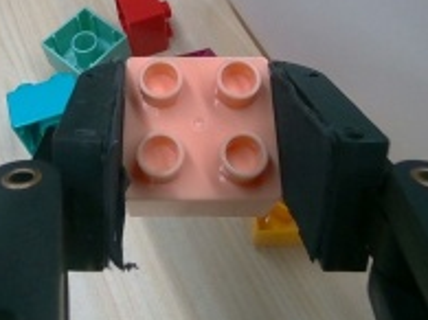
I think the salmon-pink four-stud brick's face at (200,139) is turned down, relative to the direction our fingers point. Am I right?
nope
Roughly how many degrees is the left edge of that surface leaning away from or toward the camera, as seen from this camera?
toward by 4 deg
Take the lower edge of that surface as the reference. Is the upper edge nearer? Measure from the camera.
nope
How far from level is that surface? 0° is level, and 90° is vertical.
9 deg
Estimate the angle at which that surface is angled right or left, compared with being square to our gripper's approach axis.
left by 2 deg
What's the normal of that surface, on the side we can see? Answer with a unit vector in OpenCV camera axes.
(0.09, -0.25, -0.96)
